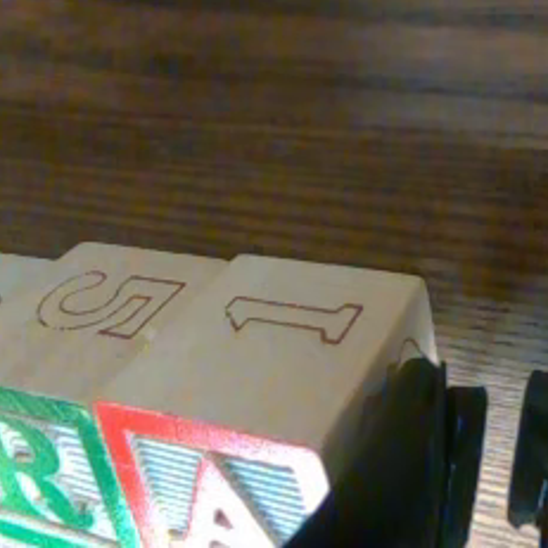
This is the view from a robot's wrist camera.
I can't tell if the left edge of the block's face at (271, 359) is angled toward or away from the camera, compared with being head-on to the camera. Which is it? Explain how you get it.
Normal (right, down, forward): x=-0.22, y=-0.79, z=-0.57
Result: away from the camera
